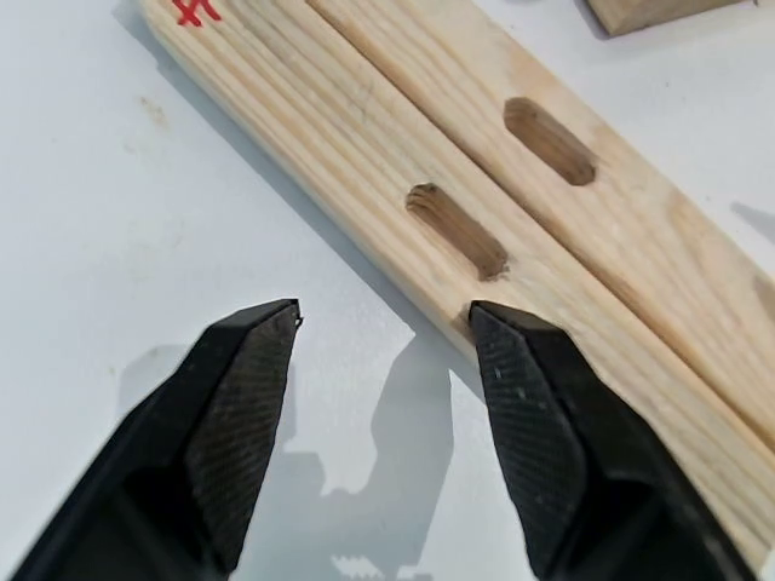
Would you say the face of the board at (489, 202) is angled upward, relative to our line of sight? Yes.
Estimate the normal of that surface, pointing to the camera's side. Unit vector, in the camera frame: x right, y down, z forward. [0.01, -0.16, -0.99]
